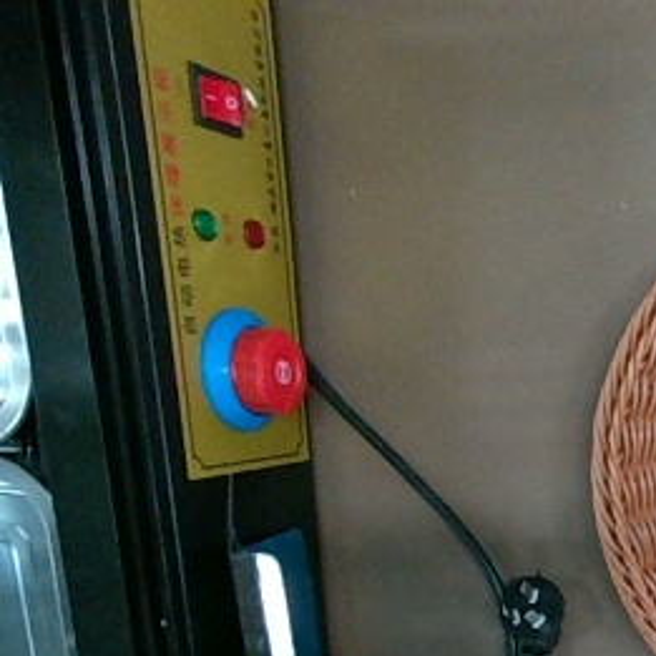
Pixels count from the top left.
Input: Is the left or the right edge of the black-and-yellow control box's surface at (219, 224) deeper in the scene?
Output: the right edge
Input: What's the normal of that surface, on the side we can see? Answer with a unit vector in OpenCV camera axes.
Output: [0.86, -0.03, -0.51]
